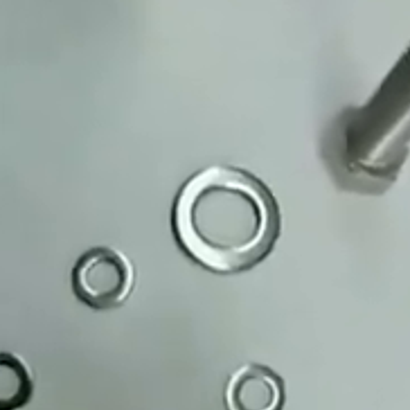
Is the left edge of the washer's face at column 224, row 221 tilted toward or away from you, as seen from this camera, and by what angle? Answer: Toward by 10 degrees.
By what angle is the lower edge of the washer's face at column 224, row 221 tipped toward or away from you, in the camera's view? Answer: Toward by 20 degrees.
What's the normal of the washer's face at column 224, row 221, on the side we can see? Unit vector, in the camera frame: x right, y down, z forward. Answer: x=0.12, y=-0.36, z=-0.92
